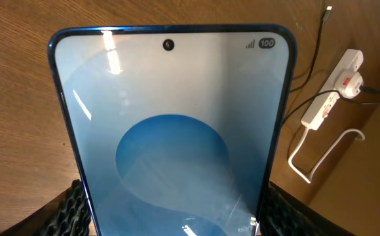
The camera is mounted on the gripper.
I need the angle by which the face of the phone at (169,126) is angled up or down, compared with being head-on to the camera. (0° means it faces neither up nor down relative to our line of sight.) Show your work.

Normal (right, down, forward): [0.04, 0.38, -0.92]
Result: 25° down.

